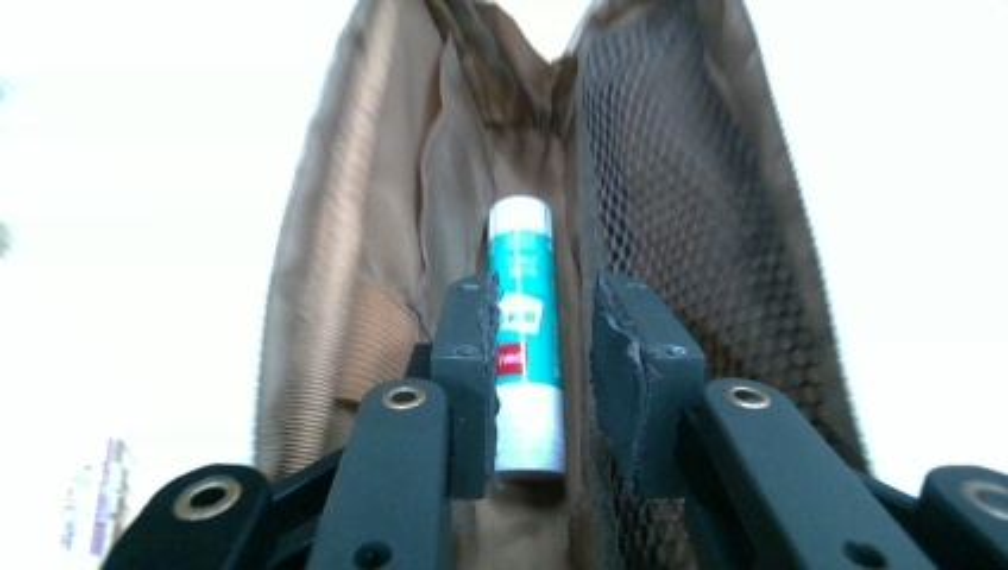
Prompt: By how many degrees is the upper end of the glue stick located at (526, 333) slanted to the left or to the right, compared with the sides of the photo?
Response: to the left by 5°

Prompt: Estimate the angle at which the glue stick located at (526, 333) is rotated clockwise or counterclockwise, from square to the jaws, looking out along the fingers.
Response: counterclockwise by 5°

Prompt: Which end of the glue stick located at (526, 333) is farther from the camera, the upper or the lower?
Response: the upper end

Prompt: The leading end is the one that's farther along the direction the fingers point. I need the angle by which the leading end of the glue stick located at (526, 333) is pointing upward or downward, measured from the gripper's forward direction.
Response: upward by 49°

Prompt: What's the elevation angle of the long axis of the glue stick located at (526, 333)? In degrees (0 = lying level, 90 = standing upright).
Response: 4°

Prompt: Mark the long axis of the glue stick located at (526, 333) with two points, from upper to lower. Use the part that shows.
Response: (515, 196) and (538, 478)

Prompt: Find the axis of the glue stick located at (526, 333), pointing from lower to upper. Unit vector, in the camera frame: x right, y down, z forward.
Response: x=-0.06, y=-0.92, z=0.40

